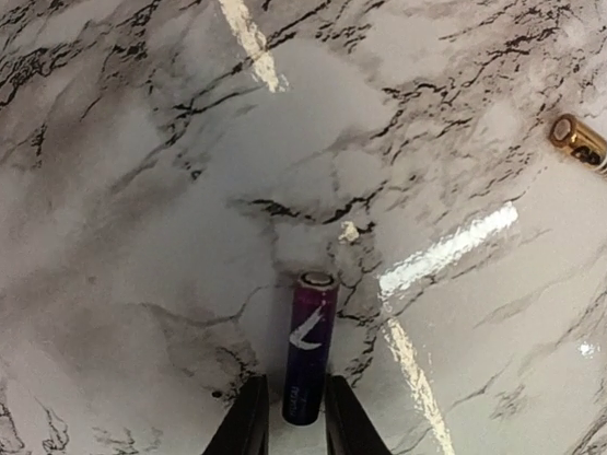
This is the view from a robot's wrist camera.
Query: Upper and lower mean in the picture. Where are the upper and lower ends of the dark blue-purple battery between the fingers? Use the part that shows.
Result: 318,272 and 299,425
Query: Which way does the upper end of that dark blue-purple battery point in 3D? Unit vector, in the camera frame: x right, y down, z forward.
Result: x=0.09, y=-0.97, z=-0.24
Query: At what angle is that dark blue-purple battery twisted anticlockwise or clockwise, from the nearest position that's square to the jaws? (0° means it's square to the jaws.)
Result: Clockwise by 6 degrees
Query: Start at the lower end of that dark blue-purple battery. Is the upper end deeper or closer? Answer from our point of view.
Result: Closer
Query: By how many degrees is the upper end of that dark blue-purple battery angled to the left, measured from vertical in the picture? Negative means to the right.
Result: -7
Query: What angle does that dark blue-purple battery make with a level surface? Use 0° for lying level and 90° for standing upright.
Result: 1 degree
